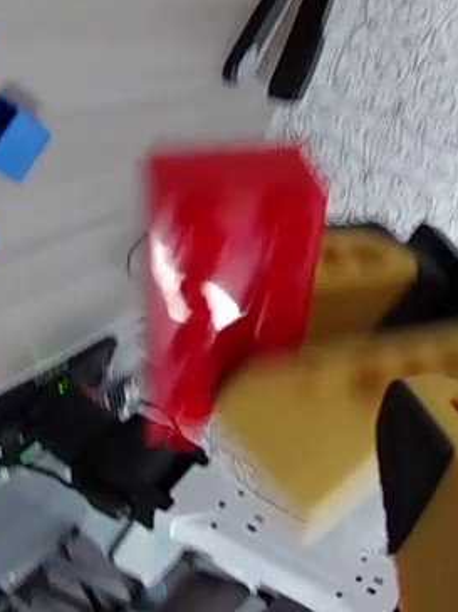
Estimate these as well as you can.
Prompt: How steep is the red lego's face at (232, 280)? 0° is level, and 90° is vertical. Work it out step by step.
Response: Normal (right, down, forward): [0.31, 0.60, -0.74]
Up: [0.82, 0.54, -0.19]
Result: 44°

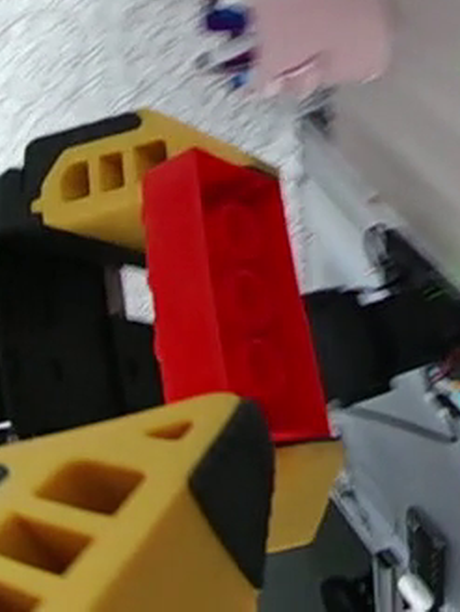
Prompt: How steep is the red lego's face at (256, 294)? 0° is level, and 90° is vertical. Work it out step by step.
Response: Normal (right, down, forward): [0.57, -0.30, -0.77]
Up: [-0.95, 0.25, -0.20]
Result: 62°

